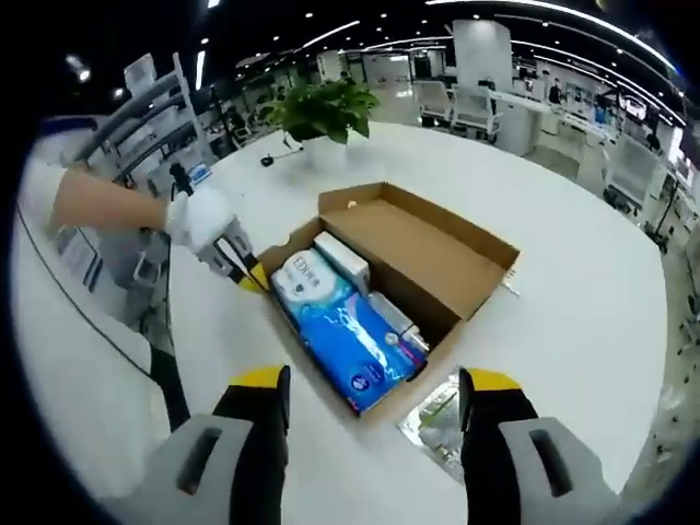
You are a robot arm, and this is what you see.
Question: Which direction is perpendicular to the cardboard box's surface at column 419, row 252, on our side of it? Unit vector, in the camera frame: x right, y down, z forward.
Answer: [0.06, -0.80, -0.60]

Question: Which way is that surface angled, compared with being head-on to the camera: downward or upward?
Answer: upward

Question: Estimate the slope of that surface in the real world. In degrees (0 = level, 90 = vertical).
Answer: 18 degrees

